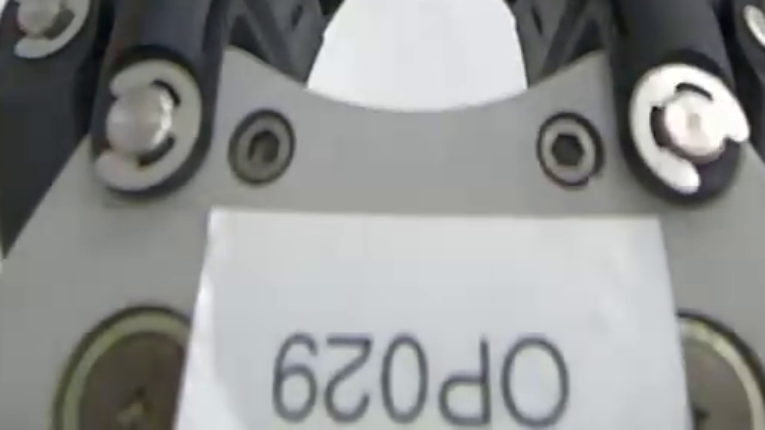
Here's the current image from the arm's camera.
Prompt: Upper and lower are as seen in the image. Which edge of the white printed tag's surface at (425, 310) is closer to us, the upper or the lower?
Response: Lower.

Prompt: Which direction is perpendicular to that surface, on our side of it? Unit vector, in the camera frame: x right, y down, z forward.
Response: [-0.01, -0.23, -0.97]

